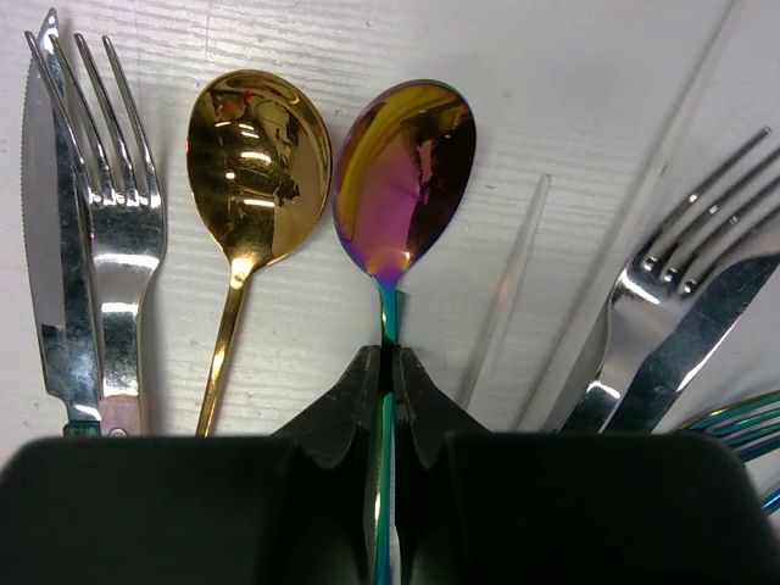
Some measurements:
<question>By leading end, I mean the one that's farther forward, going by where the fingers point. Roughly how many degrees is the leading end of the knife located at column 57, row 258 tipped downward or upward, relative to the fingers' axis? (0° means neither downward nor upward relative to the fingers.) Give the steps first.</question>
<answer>Ends: upper column 33, row 60; lower column 80, row 440
Axis, lower to upper (right, down, forward): [0.00, -0.98, -0.18]
Fingers: [0.00, -0.76, 0.65]
Result: up by 51 degrees</answer>
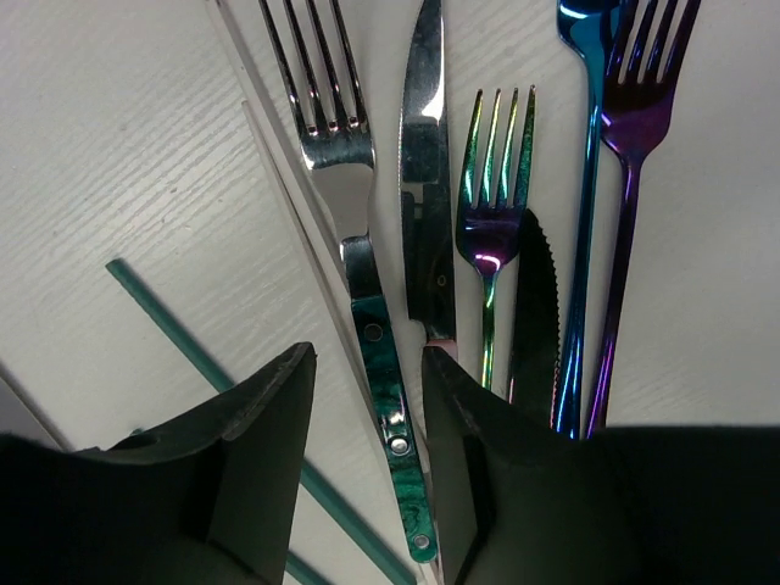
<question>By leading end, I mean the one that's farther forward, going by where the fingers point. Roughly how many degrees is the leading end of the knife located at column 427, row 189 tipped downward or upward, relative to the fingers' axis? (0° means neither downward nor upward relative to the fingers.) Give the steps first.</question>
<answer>Ends: upper column 420, row 0; lower column 432, row 352
Axis, lower to upper (right, down, forward): [-0.06, -0.96, -0.26]
Fingers: [0.00, -0.76, 0.65]
Result: up by 56 degrees</answer>
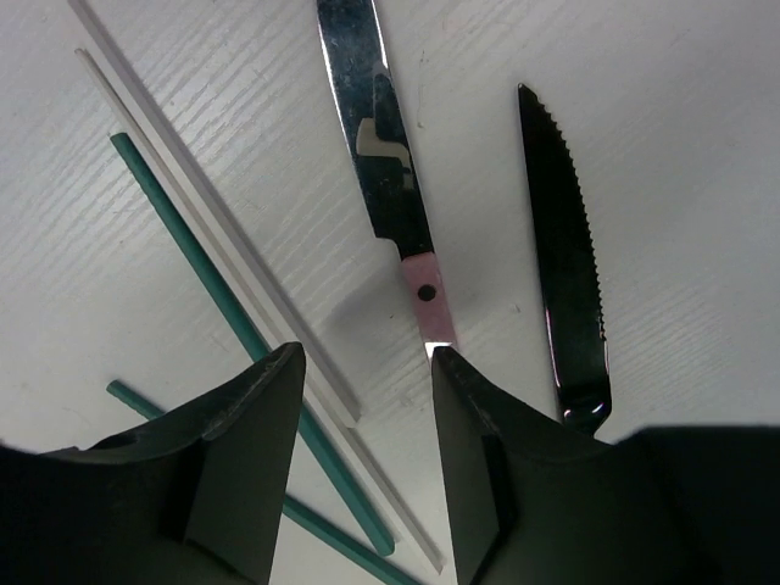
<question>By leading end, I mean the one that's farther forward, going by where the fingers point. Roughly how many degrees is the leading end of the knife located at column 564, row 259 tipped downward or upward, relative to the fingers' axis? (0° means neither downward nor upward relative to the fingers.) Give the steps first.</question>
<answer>Ends: upper column 536, row 81; lower column 590, row 434
Axis, lower to upper (right, down, forward): [-0.27, -0.90, -0.35]
Fingers: [0.00, -0.76, 0.65]
Result: up by 61 degrees</answer>
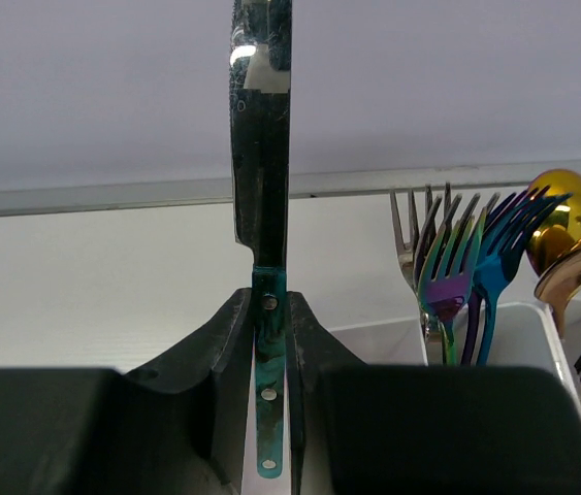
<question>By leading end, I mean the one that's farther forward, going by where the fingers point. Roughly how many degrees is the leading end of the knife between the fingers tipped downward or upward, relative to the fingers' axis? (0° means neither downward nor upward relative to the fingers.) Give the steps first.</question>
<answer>Ends: upper column 258, row 0; lower column 272, row 478
Axis, lower to upper (right, down, forward): [0.00, -0.92, -0.40]
Fingers: [0.00, -0.76, 0.65]
Result: up by 64 degrees</answer>
